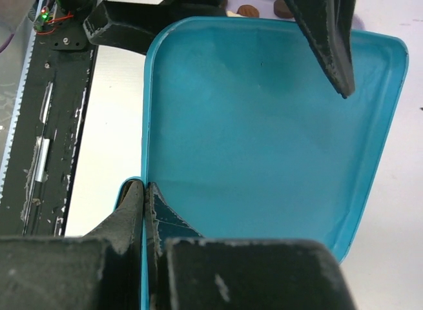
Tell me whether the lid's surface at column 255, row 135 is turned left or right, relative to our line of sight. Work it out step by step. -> Normal (right, down, forward): x=0.48, y=0.32, z=-0.82
Result: right
